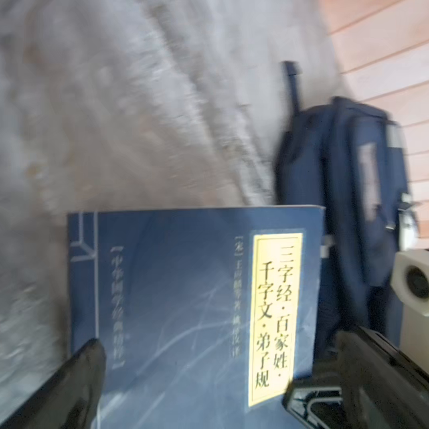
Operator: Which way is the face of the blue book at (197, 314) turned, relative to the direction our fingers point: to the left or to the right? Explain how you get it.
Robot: Normal (right, down, forward): (0.46, 0.17, -0.87)
Fingers: (0.01, -0.51, 0.86)
Result: right
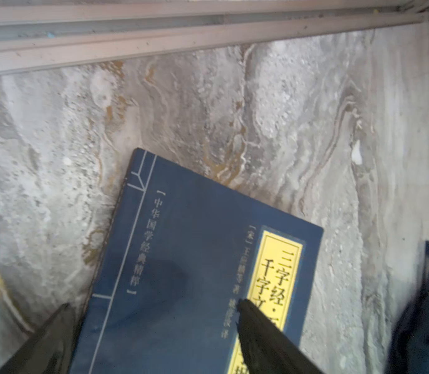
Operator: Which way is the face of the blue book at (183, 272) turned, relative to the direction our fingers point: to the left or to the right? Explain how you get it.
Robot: Normal (right, down, forward): (0.56, -0.05, -0.82)
Fingers: (-0.25, -0.43, 0.87)
Result: right
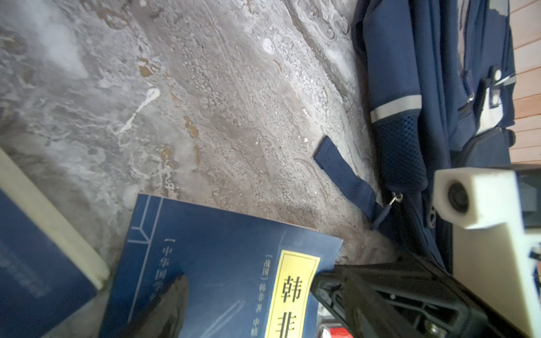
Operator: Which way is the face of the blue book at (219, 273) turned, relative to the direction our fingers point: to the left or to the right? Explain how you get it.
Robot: Normal (right, down, forward): (0.46, -0.02, -0.89)
Fingers: (-0.04, -0.43, 0.90)
Result: right
